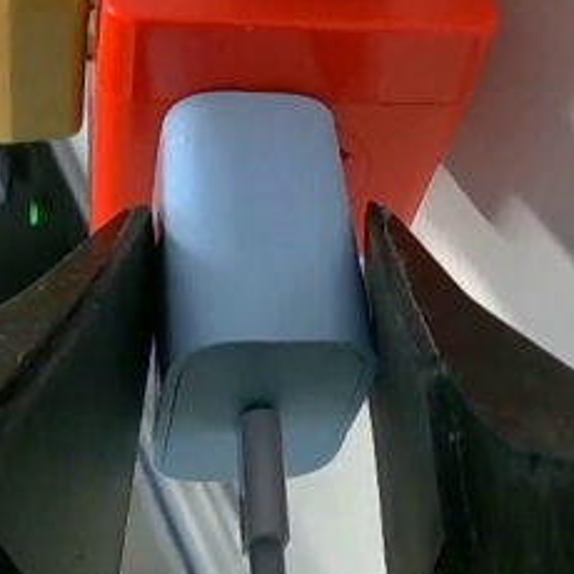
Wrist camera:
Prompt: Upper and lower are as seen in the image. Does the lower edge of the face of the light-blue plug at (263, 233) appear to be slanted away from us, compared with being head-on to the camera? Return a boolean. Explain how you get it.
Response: Normal (right, down, forward): x=0.15, y=-0.40, z=-0.90
Result: False

